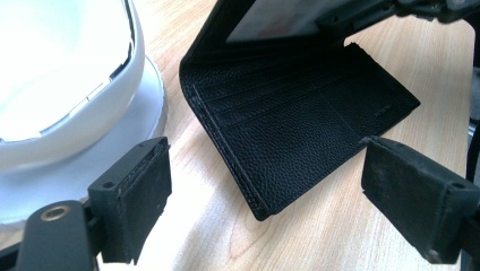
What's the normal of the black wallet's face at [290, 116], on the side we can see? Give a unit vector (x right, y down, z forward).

x=0.30, y=-0.45, z=-0.84

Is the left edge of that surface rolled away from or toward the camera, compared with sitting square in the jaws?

toward the camera

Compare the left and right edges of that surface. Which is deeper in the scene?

the right edge

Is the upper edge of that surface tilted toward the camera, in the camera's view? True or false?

false

